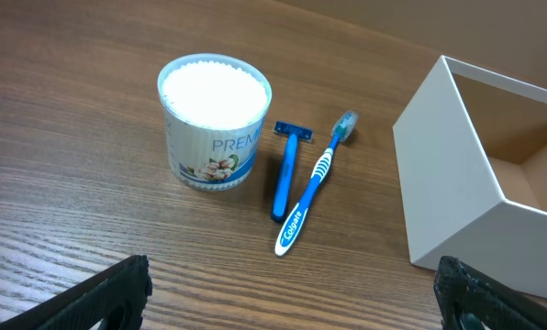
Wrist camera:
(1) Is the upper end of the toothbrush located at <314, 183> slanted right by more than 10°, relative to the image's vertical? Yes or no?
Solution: Yes.
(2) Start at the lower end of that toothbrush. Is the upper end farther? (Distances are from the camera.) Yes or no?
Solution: Yes.
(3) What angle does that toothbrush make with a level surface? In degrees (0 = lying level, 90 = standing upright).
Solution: 1°.
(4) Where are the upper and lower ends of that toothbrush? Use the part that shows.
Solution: <350, 110> and <278, 255>
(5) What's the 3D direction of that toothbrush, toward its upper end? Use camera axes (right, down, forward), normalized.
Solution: [0.43, -0.64, 0.63]
